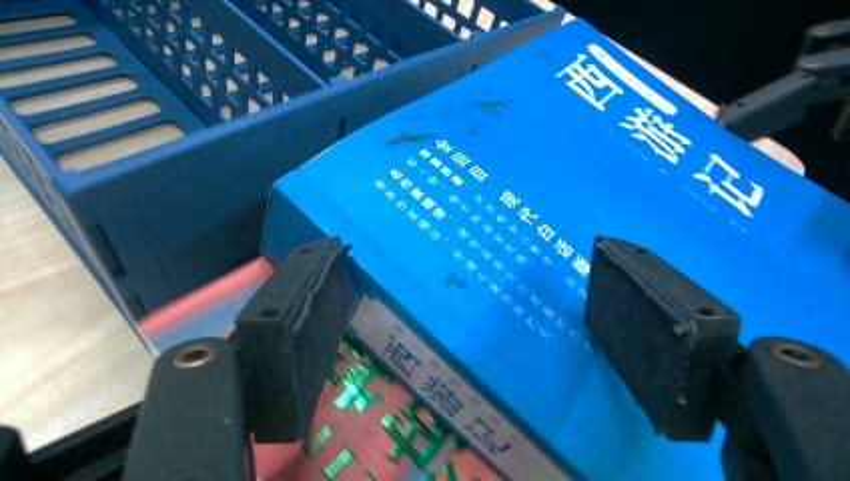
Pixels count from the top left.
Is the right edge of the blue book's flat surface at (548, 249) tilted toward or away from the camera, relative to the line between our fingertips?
away from the camera
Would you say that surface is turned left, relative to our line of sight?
no
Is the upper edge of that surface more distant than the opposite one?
yes
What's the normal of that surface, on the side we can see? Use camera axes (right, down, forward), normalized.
(0.27, -0.53, -0.80)
